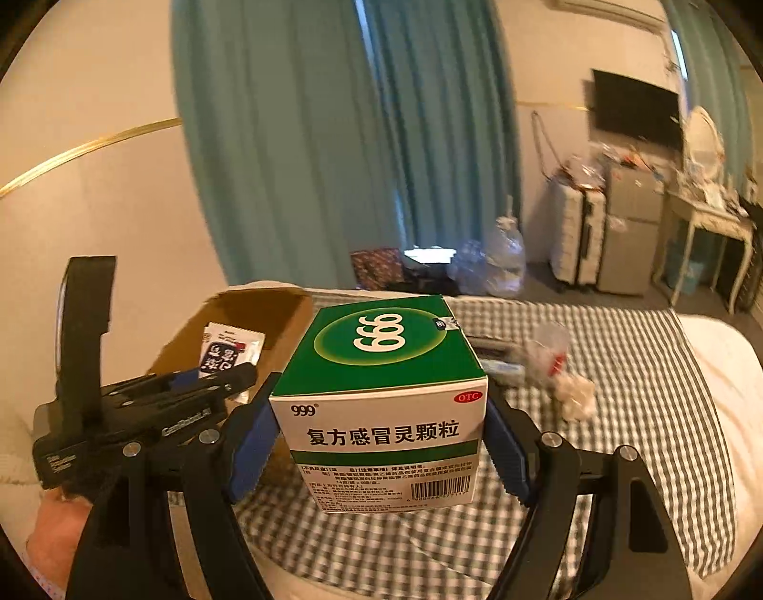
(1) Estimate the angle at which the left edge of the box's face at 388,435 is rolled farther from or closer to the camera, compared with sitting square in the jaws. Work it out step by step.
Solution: Normal (right, down, forward): (-0.02, 0.29, -0.96)
Line between the fingertips: (1.00, 0.00, 0.00)
Result: farther from the camera by 1°
